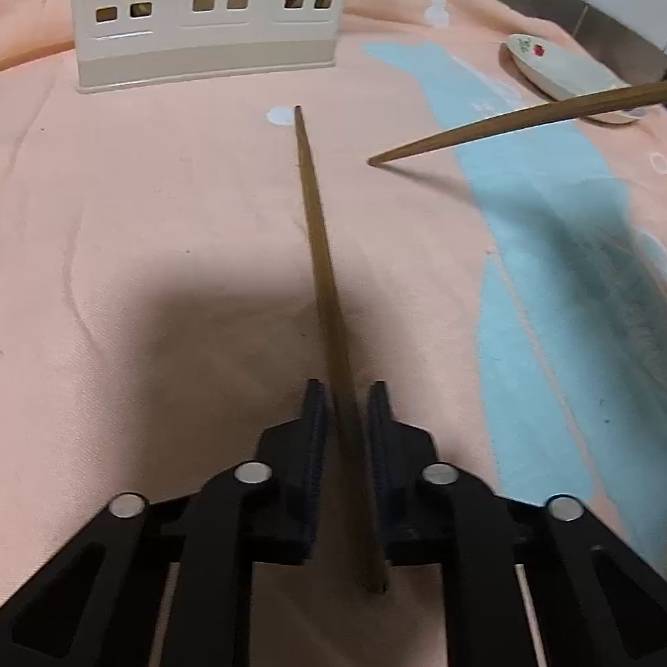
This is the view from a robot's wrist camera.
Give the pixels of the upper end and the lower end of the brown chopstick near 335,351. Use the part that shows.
298,106 and 377,592

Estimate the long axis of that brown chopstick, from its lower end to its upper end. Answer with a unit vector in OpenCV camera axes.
[-0.14, -0.87, 0.48]

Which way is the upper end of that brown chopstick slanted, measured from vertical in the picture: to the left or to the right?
Left.

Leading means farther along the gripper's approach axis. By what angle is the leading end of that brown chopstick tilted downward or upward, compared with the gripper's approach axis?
Up by 40 degrees.

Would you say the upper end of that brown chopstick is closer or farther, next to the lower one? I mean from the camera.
Farther.

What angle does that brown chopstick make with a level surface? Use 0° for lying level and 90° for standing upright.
0 degrees.

